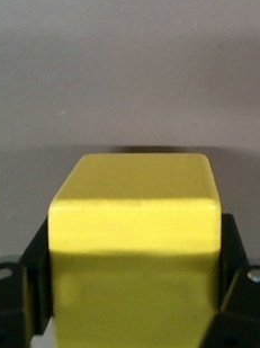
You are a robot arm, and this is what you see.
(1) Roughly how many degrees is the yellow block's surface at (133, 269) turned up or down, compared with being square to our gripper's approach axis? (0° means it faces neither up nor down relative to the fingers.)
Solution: 4° up
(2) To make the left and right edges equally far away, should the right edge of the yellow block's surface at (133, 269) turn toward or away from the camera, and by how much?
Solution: turn it 3° away from the camera
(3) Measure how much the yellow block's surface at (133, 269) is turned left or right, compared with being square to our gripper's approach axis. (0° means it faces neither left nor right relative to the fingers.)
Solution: 2° right
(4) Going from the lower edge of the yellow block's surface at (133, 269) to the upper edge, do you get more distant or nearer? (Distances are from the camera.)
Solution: nearer
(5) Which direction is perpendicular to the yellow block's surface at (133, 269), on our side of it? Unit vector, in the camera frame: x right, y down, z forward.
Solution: (-0.06, 0.26, -0.96)
